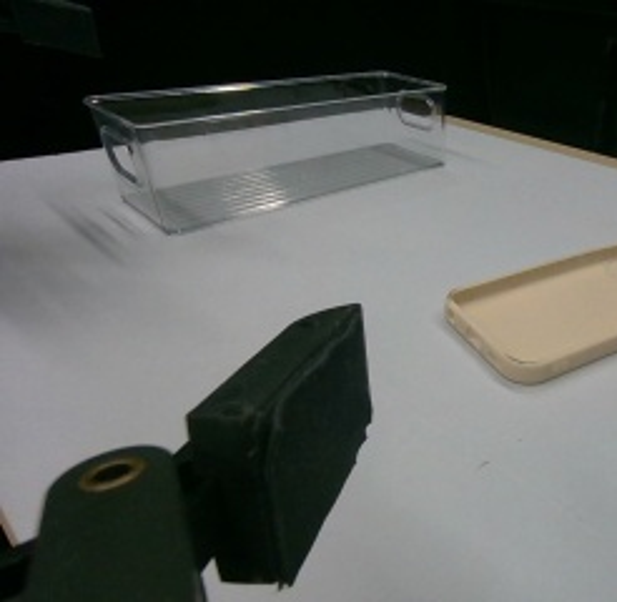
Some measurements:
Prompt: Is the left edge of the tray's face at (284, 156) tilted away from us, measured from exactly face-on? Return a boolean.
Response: False

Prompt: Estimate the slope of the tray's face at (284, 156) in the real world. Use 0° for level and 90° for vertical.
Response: 88 deg.

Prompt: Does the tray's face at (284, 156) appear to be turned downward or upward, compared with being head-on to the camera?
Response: Down.

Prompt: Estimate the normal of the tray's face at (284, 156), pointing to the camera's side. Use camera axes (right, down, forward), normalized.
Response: [0.51, 0.40, -0.77]

